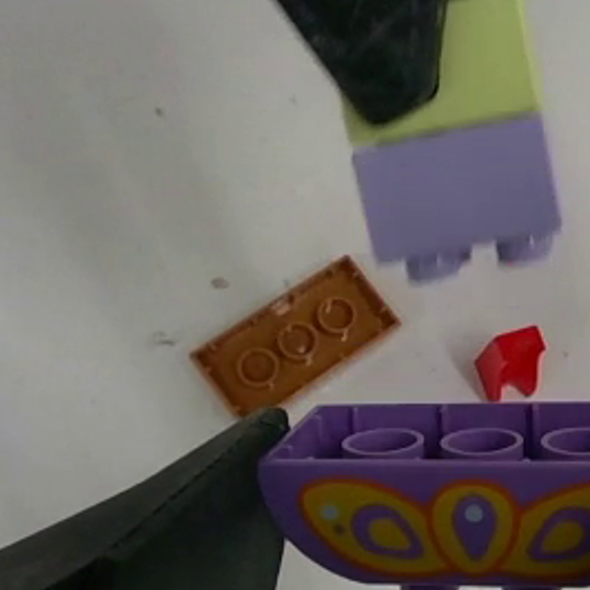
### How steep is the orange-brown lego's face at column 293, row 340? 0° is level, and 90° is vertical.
2 degrees

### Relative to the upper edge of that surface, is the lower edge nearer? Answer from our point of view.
yes

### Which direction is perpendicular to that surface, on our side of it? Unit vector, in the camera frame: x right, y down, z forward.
[0.02, -0.37, -0.93]

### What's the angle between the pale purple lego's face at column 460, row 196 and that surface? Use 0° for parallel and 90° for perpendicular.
38 degrees

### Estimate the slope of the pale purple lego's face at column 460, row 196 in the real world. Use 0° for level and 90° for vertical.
37 degrees

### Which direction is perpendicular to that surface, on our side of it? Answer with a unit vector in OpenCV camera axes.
[-0.24, 0.22, -0.95]

